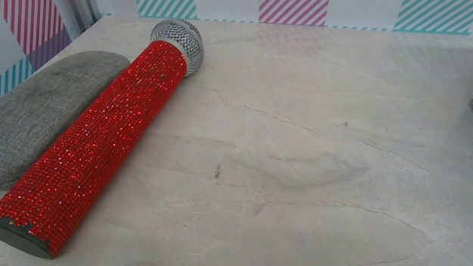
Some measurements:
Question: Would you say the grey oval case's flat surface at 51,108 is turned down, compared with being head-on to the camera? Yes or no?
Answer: no

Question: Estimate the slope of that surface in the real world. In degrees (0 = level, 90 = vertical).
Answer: 6 deg

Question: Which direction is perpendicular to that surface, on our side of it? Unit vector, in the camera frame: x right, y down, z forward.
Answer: [0.06, -0.73, -0.69]

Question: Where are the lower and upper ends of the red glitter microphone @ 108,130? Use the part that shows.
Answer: 14,247 and 195,26

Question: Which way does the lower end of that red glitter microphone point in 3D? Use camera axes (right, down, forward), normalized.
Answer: [-0.29, 0.66, -0.70]

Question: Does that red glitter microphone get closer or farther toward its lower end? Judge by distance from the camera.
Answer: closer

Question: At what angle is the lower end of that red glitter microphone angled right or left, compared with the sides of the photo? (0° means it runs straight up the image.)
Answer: 39 deg left

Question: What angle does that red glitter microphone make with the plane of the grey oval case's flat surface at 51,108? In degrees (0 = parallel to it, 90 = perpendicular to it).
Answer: 1 deg

